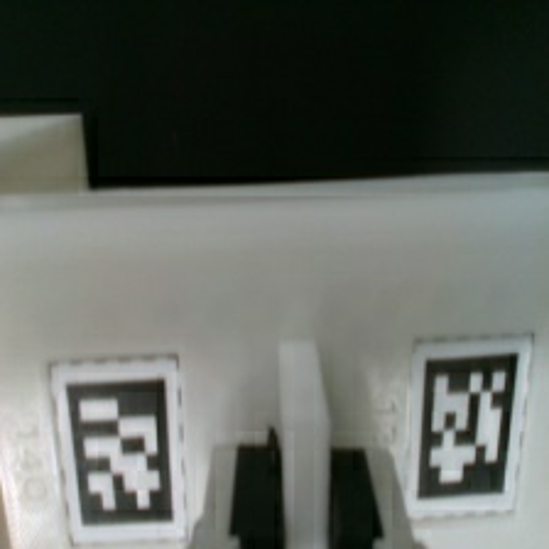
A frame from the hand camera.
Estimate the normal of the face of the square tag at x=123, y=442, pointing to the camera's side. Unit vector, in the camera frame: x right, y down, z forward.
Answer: [0.03, 0.30, -0.95]
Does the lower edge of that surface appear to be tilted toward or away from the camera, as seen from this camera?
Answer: away
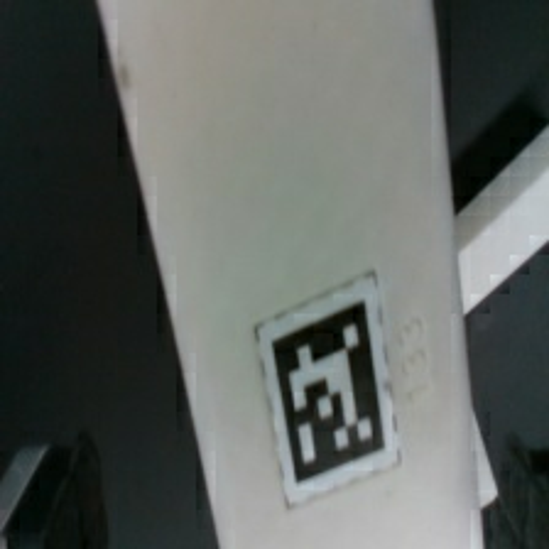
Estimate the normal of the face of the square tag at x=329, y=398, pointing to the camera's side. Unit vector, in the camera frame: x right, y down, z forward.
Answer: [-0.07, 0.26, -0.96]
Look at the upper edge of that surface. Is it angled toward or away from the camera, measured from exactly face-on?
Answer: toward
